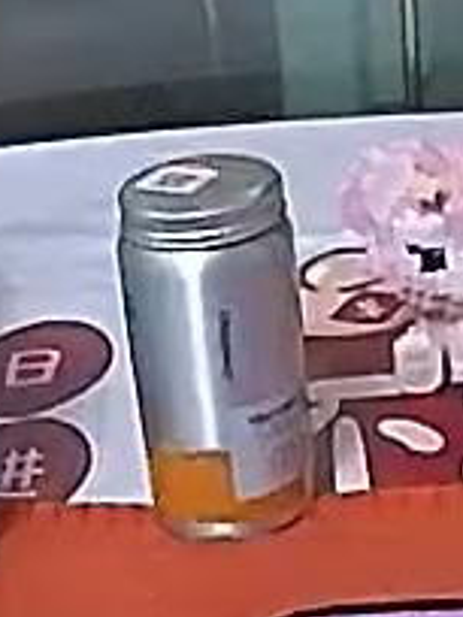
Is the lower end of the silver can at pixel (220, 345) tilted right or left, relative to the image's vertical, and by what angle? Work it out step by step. Ends: lower (242, 535); upper (200, 154)
Result: 6° right
